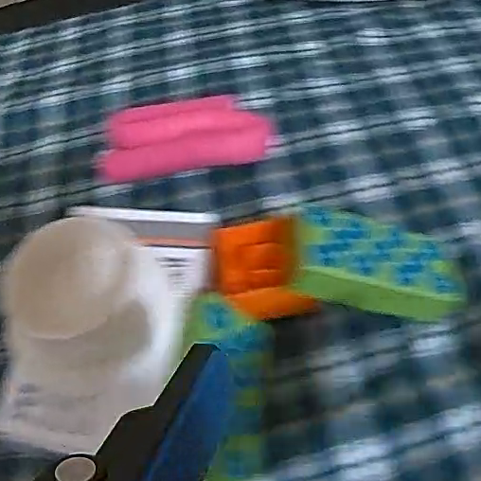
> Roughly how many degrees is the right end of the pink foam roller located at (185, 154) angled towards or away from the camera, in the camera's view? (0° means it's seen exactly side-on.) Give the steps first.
Ends: right (273, 135); left (97, 173)
Axis, left to right (right, down, forward): x=0.98, y=-0.21, z=-0.06
Result: Towards by 7°
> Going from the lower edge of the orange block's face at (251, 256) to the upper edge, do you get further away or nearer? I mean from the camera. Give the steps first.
Normal (right, down, forward): x=-0.09, y=-0.58, z=-0.81
Result: Further away
